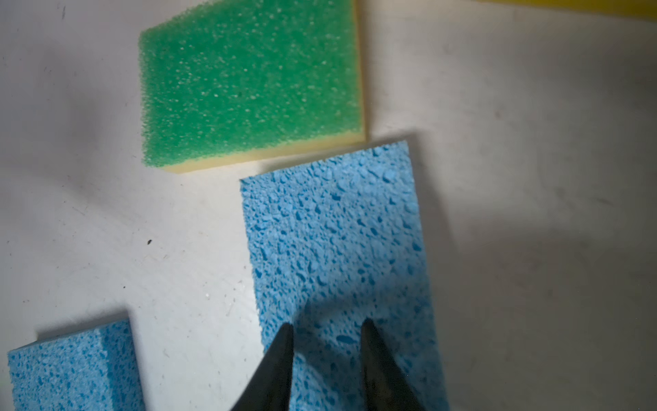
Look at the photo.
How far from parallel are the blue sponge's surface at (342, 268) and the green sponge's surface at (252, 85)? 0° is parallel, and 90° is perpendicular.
1°
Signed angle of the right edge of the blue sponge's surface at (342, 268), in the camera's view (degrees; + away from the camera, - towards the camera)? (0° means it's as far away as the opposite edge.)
-15
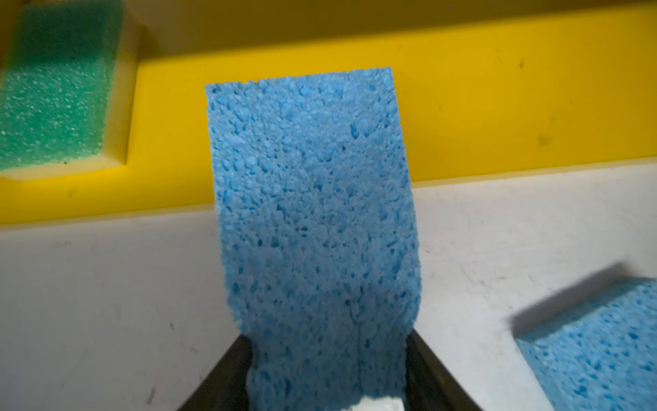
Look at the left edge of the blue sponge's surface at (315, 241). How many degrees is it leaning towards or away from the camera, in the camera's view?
0°
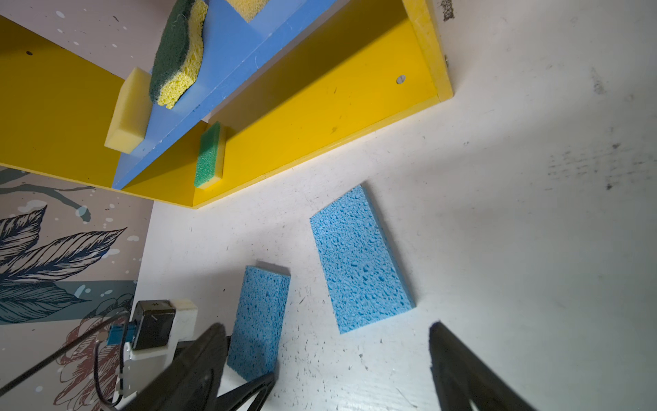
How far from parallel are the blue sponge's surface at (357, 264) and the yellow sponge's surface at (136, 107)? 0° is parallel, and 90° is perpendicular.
88°
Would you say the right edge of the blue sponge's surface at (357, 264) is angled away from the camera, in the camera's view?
No
